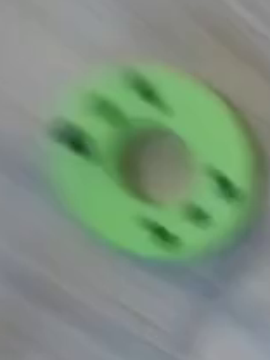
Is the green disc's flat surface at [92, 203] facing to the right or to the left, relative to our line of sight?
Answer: left
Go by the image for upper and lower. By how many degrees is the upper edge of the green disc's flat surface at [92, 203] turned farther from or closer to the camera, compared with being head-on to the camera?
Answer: closer by 5 degrees
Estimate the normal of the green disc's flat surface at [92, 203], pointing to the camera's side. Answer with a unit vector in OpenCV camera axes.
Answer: (-0.29, 0.05, -0.96)
